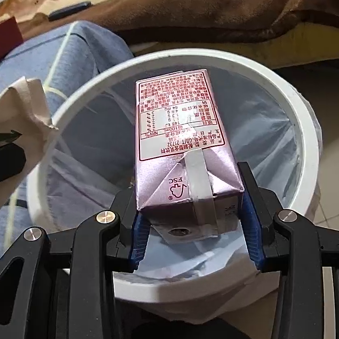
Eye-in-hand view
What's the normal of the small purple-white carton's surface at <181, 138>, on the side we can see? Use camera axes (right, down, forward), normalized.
[-0.20, -0.48, -0.85]
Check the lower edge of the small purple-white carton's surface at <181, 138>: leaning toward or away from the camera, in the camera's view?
toward
